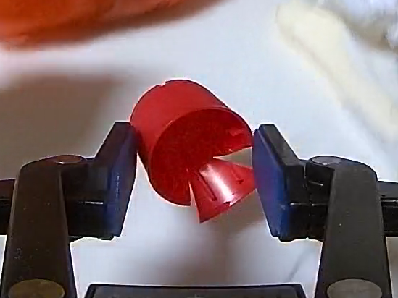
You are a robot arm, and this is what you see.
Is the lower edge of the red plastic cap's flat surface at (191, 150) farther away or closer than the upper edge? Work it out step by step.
Normal (right, down, forward): (0.37, 0.35, -0.86)
Result: Farther away.
